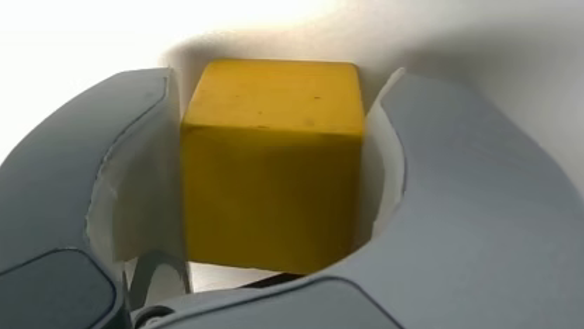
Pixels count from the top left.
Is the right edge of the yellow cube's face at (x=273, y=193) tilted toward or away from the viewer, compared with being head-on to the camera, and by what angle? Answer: toward by 6°
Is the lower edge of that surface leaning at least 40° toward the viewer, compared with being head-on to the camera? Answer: no
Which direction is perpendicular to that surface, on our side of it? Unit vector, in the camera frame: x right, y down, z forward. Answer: [-0.06, 0.37, -0.93]
